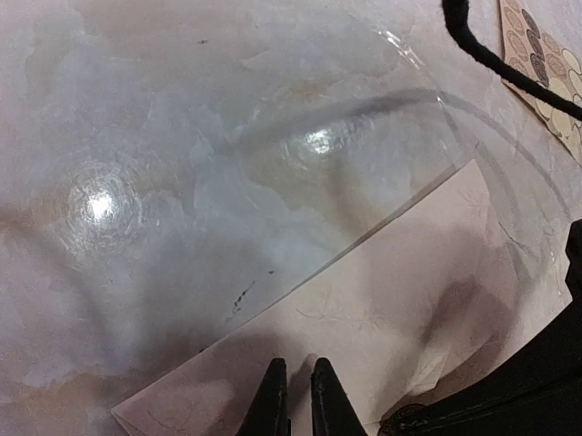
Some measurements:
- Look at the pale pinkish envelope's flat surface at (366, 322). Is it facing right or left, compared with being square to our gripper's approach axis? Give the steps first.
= Normal (right, down, forward): x=0.37, y=-0.13, z=-0.92
Fingers: x=0.01, y=-0.49, z=0.87
Result: right
